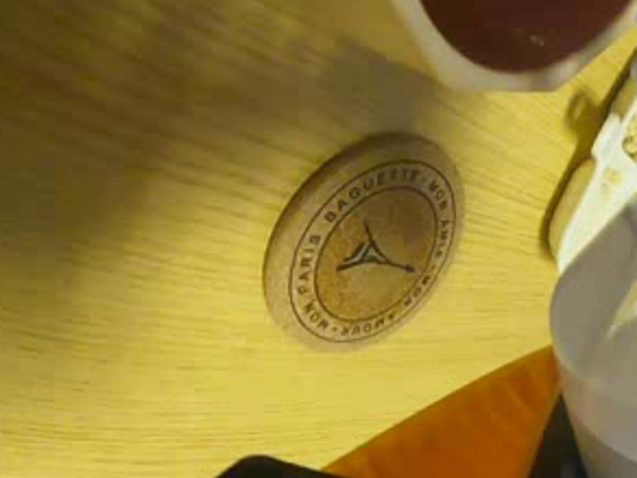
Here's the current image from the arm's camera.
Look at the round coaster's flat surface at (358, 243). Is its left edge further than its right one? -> nope
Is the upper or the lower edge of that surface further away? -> the lower edge
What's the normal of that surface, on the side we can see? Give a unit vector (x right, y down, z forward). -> (0.62, 0.37, -0.69)
